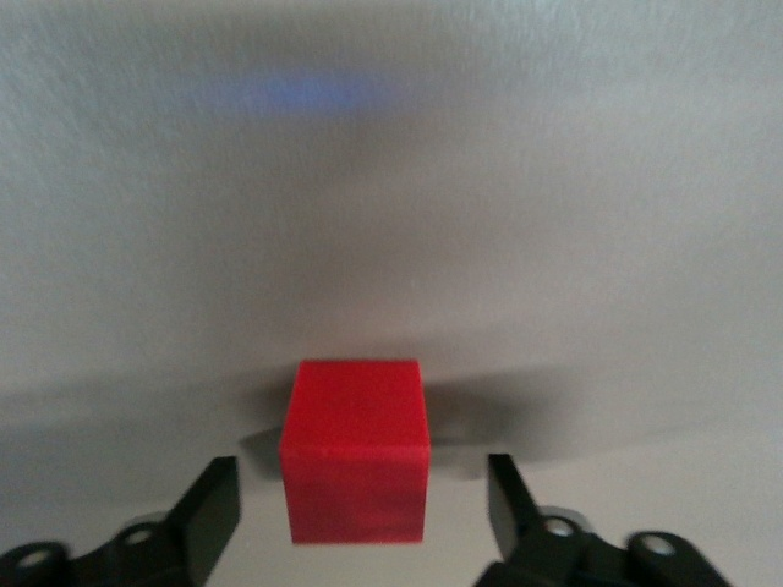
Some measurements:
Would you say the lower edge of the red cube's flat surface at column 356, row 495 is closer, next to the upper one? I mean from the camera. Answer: nope
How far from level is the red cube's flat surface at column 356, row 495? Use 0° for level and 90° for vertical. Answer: 1 degree
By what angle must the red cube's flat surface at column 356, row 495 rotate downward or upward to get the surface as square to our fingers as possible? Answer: turn it 22 degrees upward
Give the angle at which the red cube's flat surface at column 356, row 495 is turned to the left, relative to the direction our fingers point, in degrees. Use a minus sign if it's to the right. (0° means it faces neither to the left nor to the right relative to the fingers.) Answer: -1
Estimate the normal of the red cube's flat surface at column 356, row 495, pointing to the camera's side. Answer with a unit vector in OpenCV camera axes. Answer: x=0.02, y=0.47, z=-0.88
